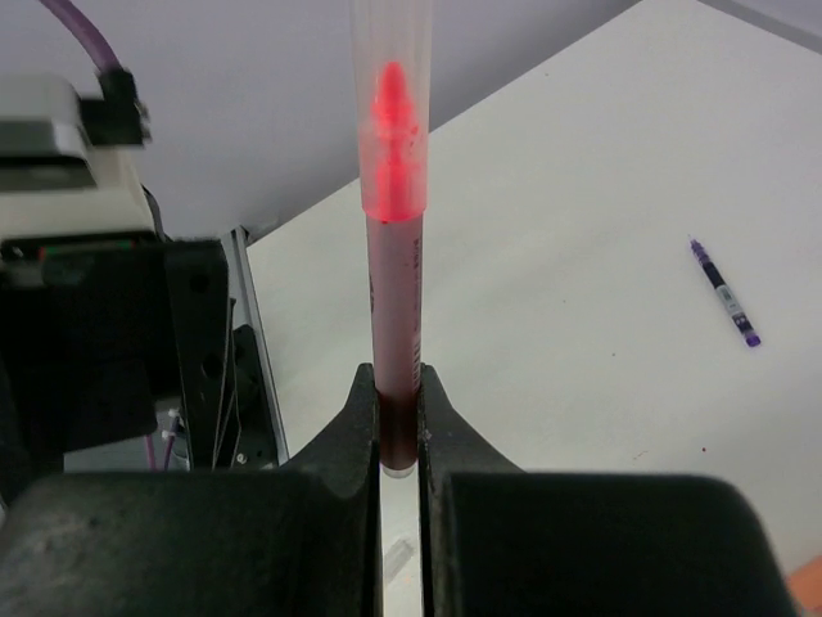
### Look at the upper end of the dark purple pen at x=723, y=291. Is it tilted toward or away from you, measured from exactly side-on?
Away

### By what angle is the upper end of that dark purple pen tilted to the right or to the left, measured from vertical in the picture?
31 degrees left

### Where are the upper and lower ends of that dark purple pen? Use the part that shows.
x=692, y=239 and x=756, y=345

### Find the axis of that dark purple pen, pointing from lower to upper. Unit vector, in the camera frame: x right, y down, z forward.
x=-0.10, y=-0.79, z=0.60

